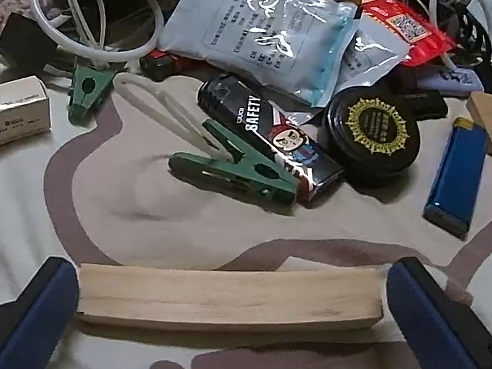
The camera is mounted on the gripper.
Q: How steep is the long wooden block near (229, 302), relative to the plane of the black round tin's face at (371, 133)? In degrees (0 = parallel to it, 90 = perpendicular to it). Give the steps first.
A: Ends: left (77, 293); right (382, 296)
Axis, right to left (right, down, forward): (-1.00, -0.03, -0.09)
Other normal: (0.10, -0.42, -0.90)
Result: 0°
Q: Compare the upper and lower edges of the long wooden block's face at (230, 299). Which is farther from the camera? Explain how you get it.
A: Normal (right, down, forward): (0.09, -0.59, -0.80)
Result: upper
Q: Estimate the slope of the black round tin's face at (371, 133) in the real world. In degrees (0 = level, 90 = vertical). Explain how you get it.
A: Normal (right, down, forward): (0.10, -0.42, -0.90)
Up: (0.13, -0.67, -0.73)
Result: 17°
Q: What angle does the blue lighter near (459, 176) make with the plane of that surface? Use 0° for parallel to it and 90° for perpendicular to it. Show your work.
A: Ends: upper (473, 120); lower (442, 231)
Axis, lower to upper (right, down, forward): (0.56, -0.60, 0.57)
Other normal: (0.10, -0.42, -0.90)
Result: 12°
